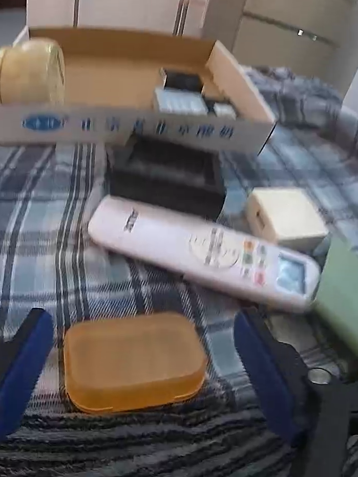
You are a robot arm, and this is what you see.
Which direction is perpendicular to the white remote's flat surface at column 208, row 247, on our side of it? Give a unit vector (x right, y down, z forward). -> [0.22, -0.59, -0.78]
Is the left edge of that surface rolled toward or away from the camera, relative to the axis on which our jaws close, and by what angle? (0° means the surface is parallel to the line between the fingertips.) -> 7° toward the camera
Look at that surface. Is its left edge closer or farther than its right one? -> closer
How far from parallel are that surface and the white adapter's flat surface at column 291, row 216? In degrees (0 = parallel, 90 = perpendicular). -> 1°
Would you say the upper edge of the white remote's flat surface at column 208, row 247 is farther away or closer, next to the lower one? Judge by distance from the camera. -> farther away
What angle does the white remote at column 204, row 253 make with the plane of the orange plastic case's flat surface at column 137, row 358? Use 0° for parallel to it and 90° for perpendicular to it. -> 3°
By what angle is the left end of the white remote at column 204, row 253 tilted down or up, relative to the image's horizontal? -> 19° up
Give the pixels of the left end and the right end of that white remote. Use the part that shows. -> column 92, row 213 and column 316, row 292
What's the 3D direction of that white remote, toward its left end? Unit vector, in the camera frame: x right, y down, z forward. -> [-0.94, -0.33, -0.02]
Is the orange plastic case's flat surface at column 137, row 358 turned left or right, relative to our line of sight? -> right
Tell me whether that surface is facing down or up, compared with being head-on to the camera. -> up
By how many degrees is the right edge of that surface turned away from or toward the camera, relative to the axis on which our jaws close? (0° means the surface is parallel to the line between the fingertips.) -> 8° away from the camera
